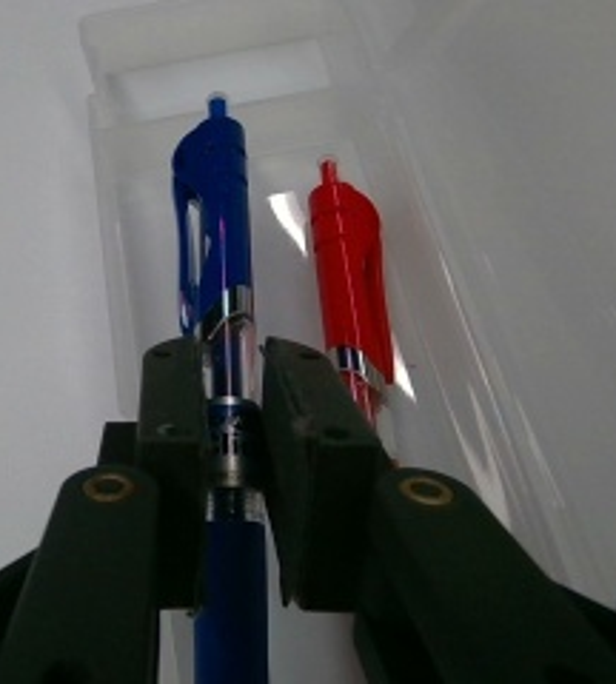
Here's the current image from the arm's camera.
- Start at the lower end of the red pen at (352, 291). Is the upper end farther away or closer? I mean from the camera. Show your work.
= Ends: upper (333, 156); lower (371, 423)
Axis, lower to upper (right, down, forward): x=-0.10, y=-0.93, z=0.34
Result: farther away
